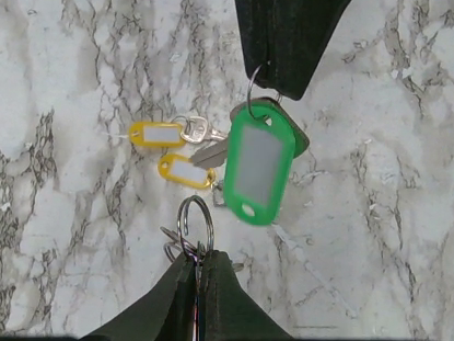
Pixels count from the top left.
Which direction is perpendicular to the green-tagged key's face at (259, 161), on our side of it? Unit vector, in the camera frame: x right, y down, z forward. x=-0.35, y=0.33, z=-0.88
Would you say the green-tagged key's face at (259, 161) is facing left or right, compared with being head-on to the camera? left
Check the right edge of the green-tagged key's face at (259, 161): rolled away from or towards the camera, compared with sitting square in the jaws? towards
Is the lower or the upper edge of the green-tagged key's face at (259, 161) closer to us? upper
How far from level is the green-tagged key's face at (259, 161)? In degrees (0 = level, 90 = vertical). 42 deg
